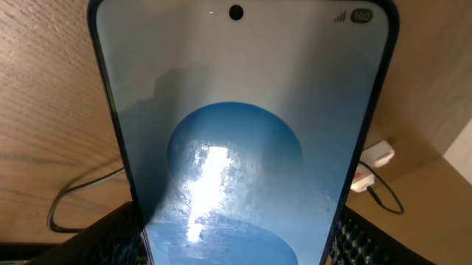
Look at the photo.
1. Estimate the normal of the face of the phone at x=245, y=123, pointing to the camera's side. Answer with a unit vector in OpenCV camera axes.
[-0.06, 0.42, -0.91]
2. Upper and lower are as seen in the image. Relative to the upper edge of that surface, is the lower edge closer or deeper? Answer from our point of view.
Deeper.
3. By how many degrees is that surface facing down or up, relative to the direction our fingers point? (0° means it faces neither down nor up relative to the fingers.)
1° up.
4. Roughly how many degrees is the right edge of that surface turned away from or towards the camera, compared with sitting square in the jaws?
3° towards.
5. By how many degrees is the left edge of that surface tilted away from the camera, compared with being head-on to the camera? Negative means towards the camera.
1
